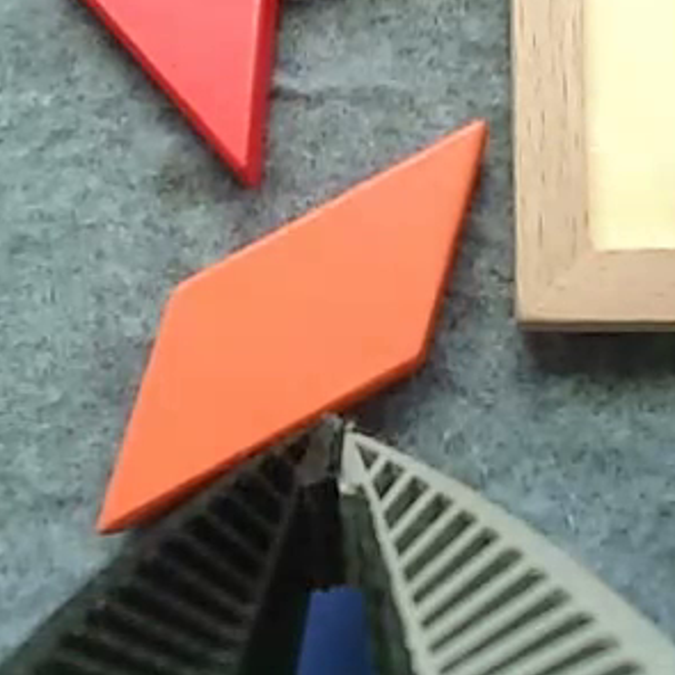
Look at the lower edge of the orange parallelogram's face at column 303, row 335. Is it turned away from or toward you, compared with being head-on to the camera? toward
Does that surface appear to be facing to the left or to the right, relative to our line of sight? left
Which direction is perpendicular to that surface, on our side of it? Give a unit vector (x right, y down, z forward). x=-0.16, y=-0.19, z=-0.97
